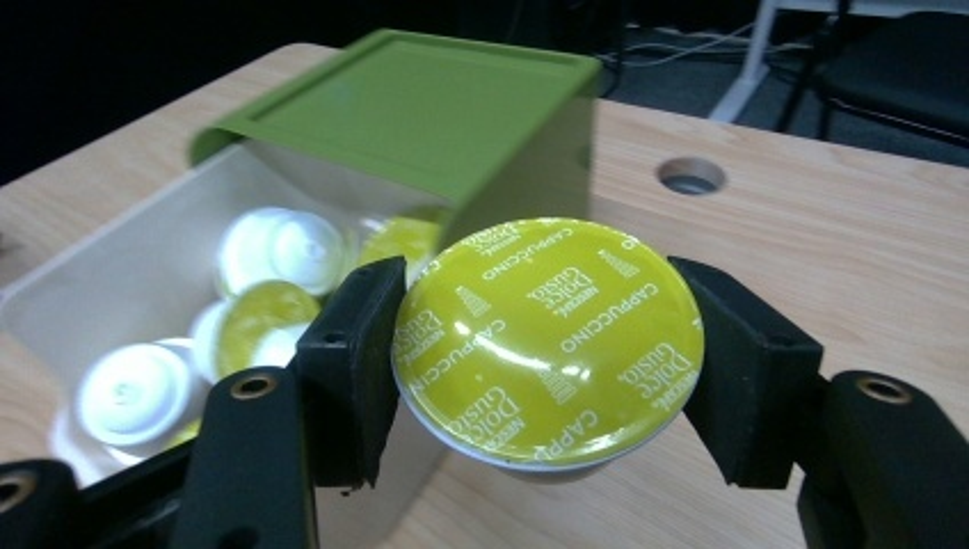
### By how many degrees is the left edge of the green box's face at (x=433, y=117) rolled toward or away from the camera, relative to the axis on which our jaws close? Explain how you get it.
Normal (right, down, forward): x=-0.10, y=-0.72, z=-0.69
Line between the fingertips: x=1.00, y=0.01, z=0.01
Result: Away by 6 degrees

